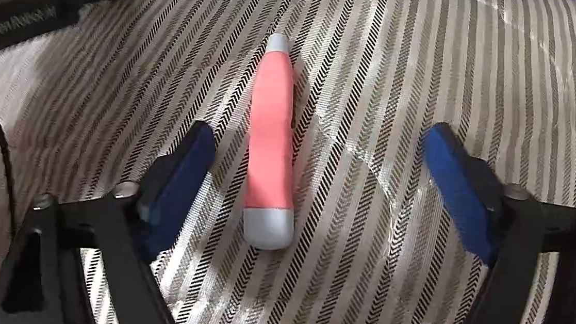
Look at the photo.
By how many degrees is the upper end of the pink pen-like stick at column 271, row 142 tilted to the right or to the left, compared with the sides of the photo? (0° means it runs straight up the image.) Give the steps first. Ends: upper column 278, row 33; lower column 268, row 250
Result: 3° to the right
